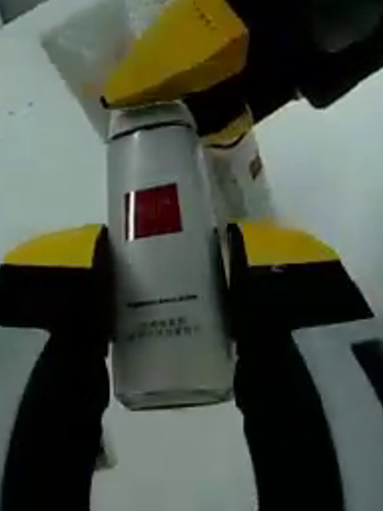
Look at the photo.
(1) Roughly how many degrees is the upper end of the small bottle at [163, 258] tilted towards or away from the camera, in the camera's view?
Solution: 23 deg away
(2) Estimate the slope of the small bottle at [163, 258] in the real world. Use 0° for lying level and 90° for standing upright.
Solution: 19 deg
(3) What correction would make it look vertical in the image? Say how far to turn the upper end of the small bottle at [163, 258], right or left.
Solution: turn it 5 deg right
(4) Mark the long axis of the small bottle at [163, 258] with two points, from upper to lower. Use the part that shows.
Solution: [151, 105] and [178, 406]
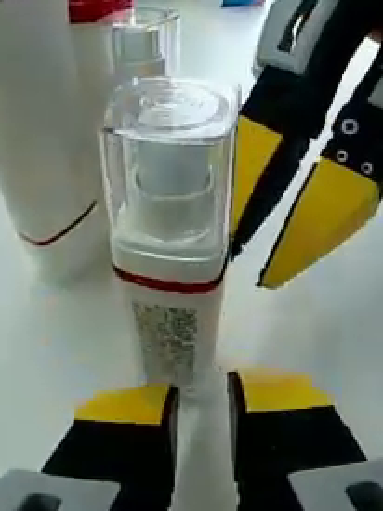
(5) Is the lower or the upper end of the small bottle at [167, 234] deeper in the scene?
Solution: lower
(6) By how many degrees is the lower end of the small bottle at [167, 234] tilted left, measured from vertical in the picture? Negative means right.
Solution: -4
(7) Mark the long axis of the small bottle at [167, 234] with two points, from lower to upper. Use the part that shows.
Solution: [181, 390] and [157, 77]
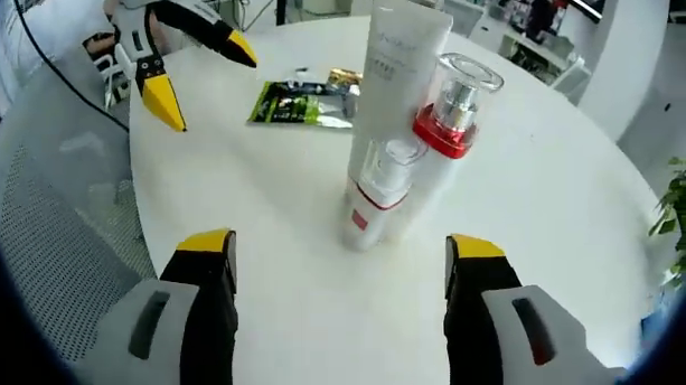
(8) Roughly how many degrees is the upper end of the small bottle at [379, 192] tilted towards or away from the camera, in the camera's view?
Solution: 50 deg towards
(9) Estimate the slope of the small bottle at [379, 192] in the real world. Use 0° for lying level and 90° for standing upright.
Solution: 84 deg
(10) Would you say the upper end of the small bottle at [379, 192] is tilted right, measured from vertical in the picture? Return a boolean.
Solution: true
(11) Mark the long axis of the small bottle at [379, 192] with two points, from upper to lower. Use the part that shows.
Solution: [403, 133] and [353, 249]
